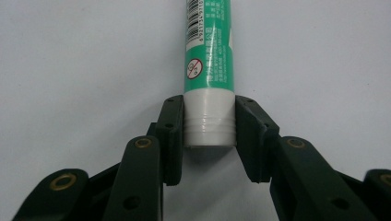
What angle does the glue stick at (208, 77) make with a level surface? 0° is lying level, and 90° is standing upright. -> 6 degrees
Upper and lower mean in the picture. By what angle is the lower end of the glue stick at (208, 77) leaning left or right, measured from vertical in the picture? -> 0 degrees
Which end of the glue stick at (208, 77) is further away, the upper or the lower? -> the upper end
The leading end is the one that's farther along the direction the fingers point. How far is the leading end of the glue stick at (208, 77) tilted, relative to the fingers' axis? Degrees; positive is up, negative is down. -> 66
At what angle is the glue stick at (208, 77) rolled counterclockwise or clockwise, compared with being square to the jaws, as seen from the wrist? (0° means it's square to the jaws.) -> clockwise by 1 degree
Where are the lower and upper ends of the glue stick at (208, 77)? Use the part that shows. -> (208, 147) and (209, 0)
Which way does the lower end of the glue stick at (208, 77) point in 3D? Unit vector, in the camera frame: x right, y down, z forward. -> x=-0.01, y=0.99, z=-0.11
